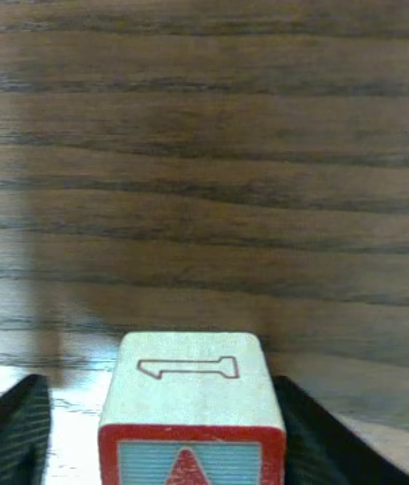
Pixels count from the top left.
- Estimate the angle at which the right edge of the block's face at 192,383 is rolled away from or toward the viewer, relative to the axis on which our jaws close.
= toward the viewer by 2 degrees
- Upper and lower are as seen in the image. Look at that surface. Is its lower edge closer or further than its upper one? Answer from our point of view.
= closer
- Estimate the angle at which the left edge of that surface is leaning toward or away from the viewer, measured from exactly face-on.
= toward the viewer by 2 degrees
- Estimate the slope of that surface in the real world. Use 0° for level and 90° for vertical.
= 89 degrees
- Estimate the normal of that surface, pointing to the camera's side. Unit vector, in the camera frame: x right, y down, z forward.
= [0.01, -0.95, -0.30]
